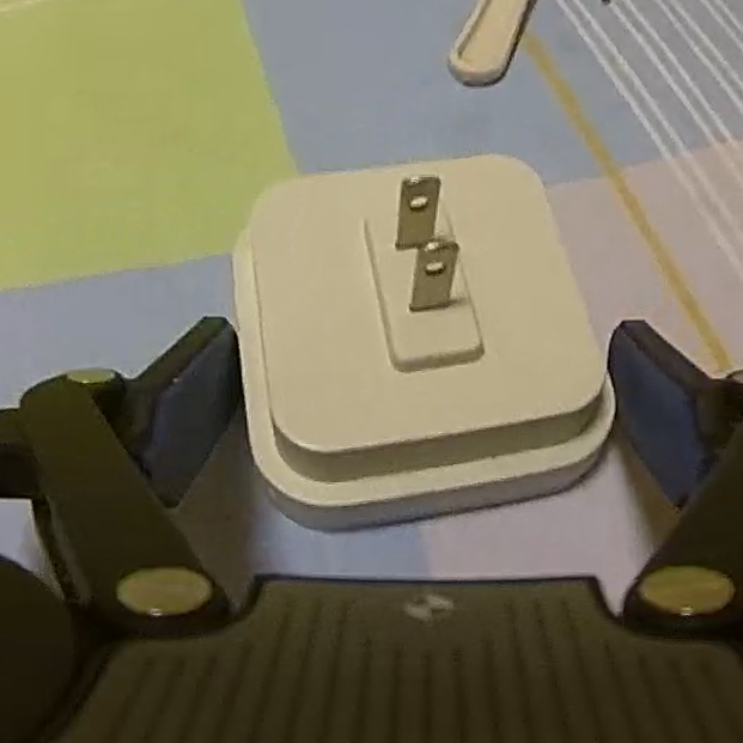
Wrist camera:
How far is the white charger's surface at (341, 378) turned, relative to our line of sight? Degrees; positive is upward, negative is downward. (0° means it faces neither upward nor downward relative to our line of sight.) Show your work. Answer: Normal (right, down, forward): [-0.01, -0.42, -0.91]
Result: 24
